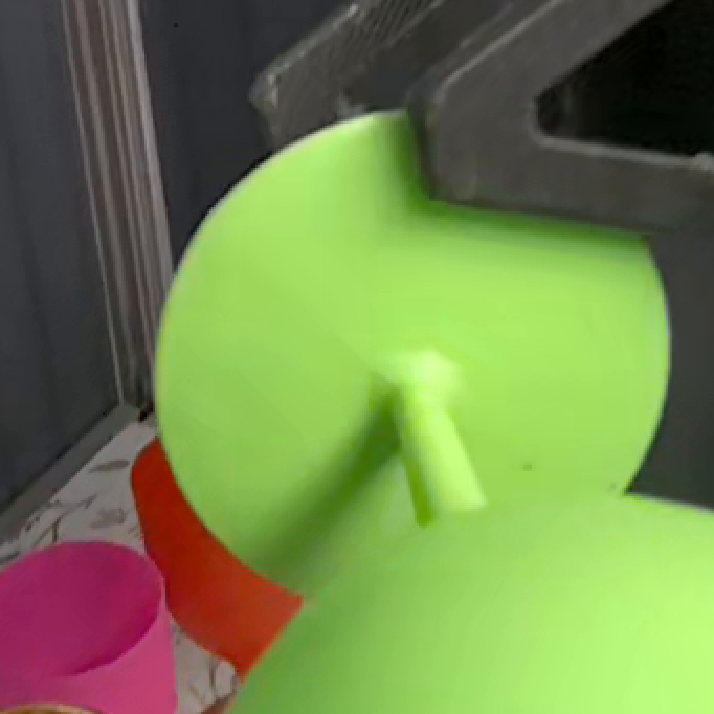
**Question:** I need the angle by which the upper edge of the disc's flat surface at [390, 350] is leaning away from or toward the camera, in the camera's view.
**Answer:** toward by 17°

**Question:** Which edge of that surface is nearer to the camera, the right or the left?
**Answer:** left

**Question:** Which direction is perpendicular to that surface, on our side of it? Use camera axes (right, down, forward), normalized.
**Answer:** (0.11, 0.29, -0.95)

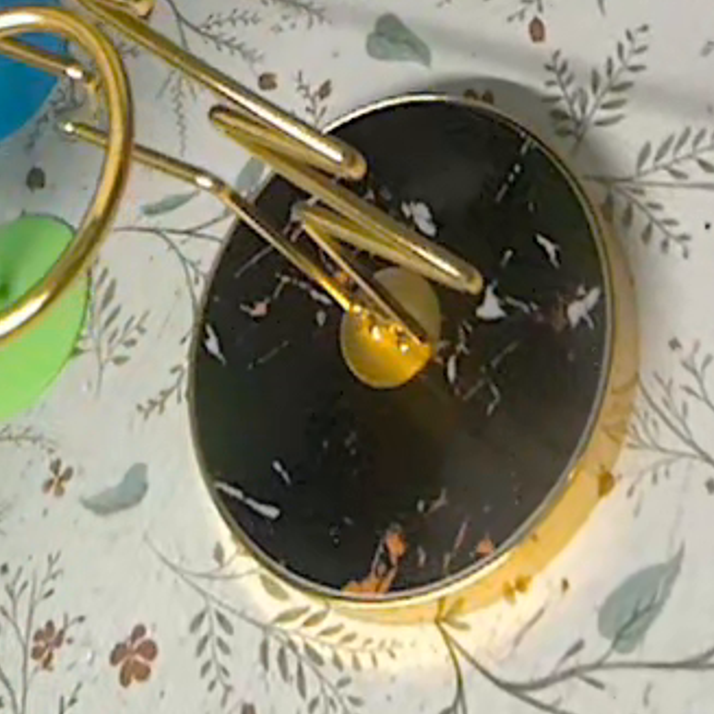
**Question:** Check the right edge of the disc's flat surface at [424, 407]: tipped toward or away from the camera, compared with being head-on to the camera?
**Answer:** toward

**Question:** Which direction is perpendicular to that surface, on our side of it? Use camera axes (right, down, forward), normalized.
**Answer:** (-0.43, -0.31, -0.85)

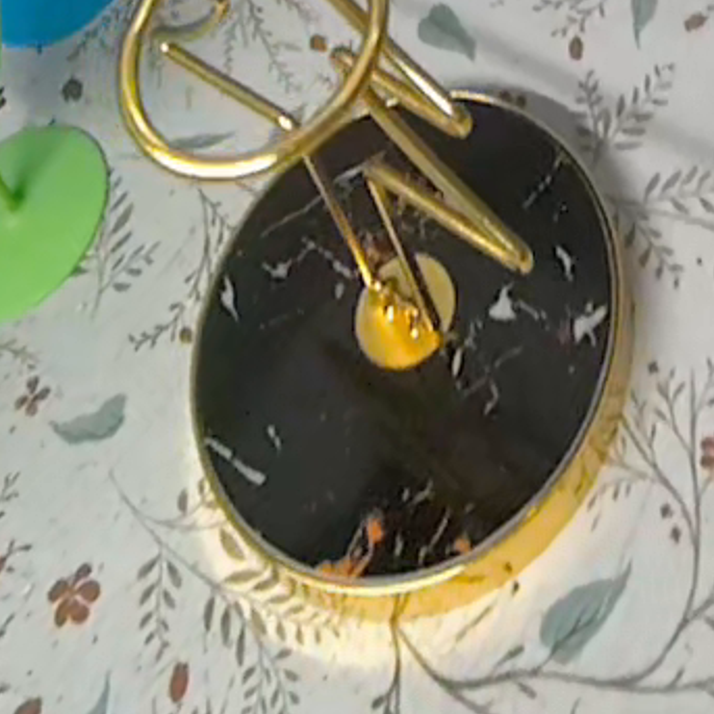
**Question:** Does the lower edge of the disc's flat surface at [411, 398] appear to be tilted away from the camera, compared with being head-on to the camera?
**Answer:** nope

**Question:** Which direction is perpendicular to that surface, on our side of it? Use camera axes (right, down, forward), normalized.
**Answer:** (-0.29, -0.42, -0.86)

